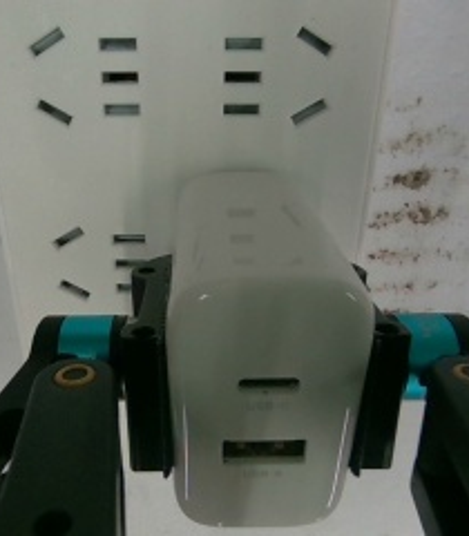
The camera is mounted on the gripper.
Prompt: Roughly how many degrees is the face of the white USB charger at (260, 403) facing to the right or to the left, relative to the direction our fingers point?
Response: To the right by 1°.

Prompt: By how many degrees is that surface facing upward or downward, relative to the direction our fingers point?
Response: Downward by 6°.

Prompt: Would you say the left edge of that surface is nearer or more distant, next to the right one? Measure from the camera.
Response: Nearer.

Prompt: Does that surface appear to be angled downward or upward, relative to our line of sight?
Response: Downward.

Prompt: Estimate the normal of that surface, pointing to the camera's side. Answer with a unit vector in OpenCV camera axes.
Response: (0.10, 0.40, -0.91)

